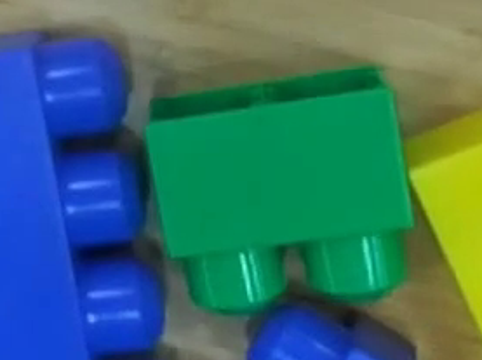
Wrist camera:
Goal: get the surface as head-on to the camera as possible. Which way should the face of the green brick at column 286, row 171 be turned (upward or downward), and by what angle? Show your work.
Normal (right, down, forward): (0.01, 0.22, -0.97)
Result: Turn it 13° upward.
